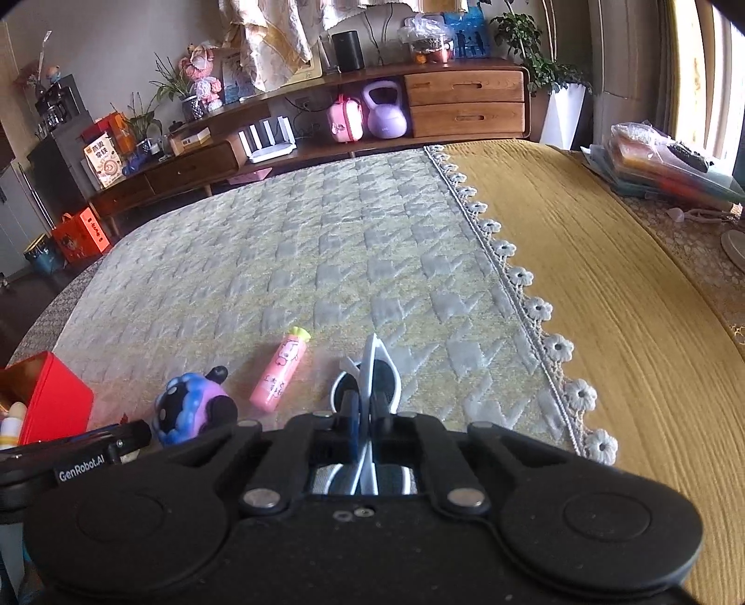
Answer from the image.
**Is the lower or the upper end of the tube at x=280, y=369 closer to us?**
lower

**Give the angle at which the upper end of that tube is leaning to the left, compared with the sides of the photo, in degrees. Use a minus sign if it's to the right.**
-29

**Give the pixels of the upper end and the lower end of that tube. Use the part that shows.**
x=303, y=329 and x=258, y=409

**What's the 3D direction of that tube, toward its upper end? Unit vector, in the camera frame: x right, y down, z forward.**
[0.34, -0.72, 0.60]

